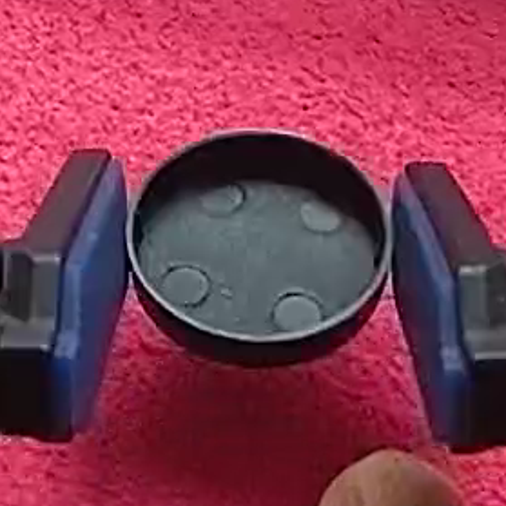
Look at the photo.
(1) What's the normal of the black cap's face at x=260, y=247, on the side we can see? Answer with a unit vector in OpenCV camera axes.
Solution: [0.03, 0.07, -1.00]
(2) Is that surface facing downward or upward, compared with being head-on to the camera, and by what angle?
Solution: 4° down.
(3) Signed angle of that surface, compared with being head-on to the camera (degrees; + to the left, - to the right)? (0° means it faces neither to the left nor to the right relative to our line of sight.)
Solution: -2
